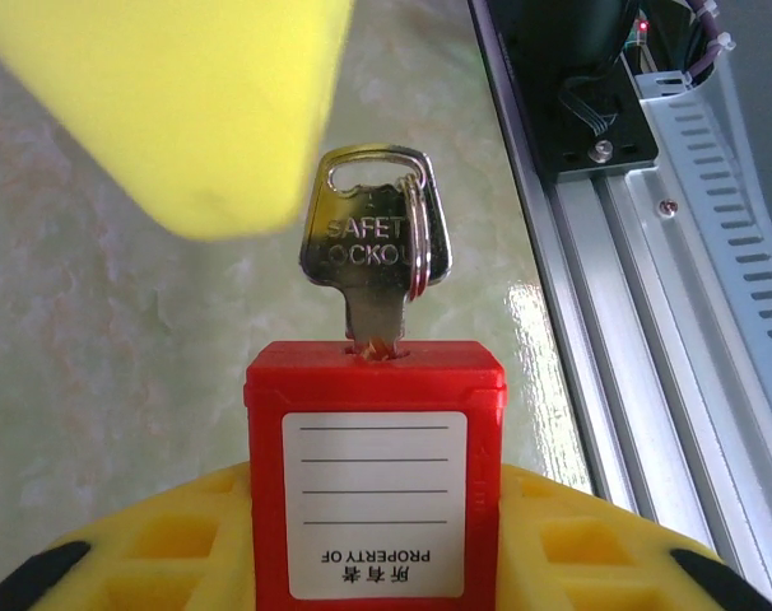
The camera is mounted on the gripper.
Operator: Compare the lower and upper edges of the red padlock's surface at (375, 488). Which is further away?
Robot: the lower edge
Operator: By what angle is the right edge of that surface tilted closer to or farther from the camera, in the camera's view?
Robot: 2° farther from the camera
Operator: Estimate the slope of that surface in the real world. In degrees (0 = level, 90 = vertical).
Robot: 28°
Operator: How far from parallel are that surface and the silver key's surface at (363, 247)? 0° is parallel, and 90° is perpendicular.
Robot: 1°
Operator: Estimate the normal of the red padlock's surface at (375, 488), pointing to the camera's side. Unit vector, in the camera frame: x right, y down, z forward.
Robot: [0.05, 0.11, -0.99]
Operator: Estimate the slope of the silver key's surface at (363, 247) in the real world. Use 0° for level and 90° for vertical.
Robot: 28°
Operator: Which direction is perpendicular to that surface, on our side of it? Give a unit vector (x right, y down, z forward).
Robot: [0.03, 0.11, -0.99]
